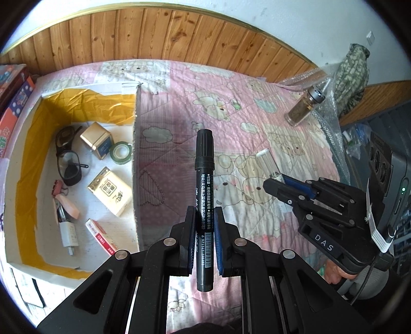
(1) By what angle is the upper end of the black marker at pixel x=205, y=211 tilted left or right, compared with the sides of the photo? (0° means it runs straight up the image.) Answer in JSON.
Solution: {"direction": "left", "degrees": 1}
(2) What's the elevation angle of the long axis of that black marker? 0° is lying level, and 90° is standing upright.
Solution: 12 deg
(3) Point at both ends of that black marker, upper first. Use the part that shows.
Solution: x=204, y=129 and x=205, y=292
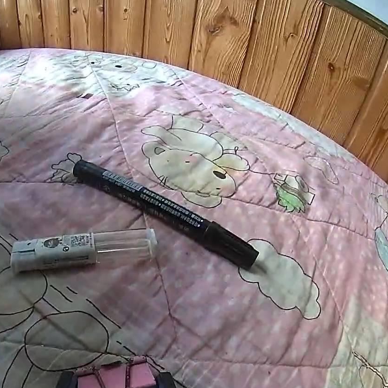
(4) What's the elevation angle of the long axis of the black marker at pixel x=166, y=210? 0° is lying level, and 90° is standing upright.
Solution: 0 deg
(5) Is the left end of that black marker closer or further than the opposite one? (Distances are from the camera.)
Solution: further
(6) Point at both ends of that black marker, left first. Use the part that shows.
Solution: x=74, y=166 and x=254, y=262
